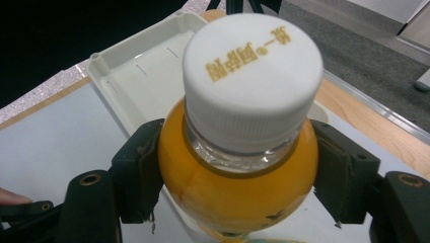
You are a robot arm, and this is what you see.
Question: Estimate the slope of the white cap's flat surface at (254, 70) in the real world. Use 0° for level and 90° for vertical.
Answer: 5 deg

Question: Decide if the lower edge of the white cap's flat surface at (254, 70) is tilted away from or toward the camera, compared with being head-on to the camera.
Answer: Toward the camera

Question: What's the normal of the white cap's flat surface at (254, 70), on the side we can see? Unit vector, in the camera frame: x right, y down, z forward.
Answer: x=0.01, y=-0.45, z=-0.89

